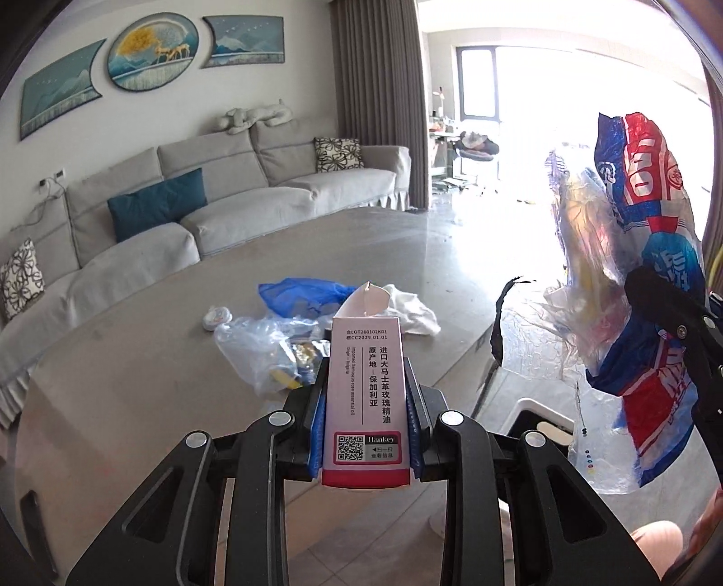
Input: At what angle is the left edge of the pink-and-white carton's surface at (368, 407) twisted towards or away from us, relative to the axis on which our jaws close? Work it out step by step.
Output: Normal (right, down, forward): x=-0.03, y=-0.68, z=-0.73
Line between the fingertips: x=1.00, y=0.01, z=0.01
Result: Away by 2 degrees
